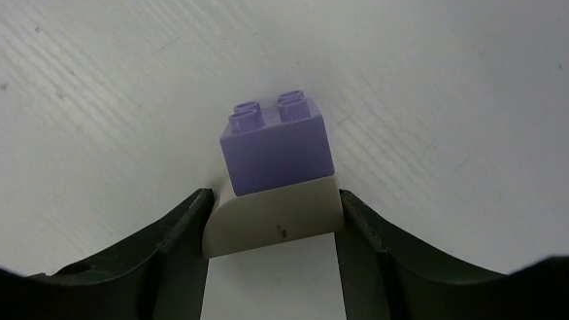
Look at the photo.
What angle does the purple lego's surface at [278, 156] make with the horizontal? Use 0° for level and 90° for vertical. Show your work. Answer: Normal (right, down, forward): (0.05, 0.22, -0.97)
Up: (0.06, 0.31, -0.95)
Result: 6 degrees
